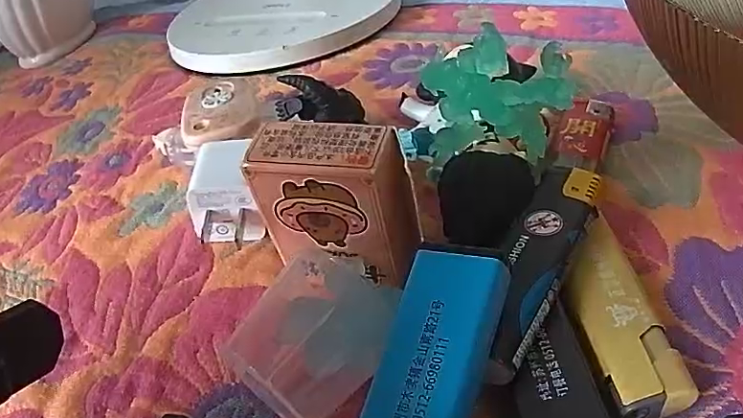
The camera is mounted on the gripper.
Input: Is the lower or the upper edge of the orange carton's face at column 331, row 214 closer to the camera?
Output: The upper edge.
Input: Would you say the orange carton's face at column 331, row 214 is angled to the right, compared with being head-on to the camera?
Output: No.
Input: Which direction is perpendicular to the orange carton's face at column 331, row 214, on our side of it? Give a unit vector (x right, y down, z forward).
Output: x=-0.25, y=0.73, z=-0.63
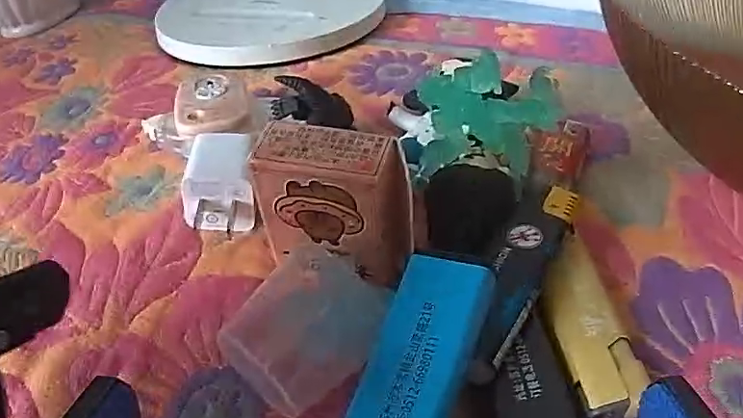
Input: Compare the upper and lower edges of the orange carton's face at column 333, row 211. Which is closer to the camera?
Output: The upper edge.
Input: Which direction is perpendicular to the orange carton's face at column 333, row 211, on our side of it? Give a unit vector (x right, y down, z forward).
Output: x=-0.27, y=0.71, z=-0.65
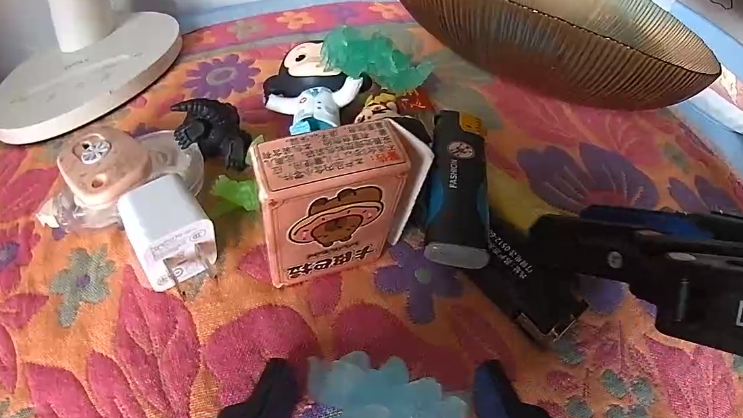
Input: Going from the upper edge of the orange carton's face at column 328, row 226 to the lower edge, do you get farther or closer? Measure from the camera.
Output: Farther.
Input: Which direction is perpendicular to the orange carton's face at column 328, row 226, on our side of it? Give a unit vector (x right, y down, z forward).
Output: x=0.37, y=0.79, z=-0.49
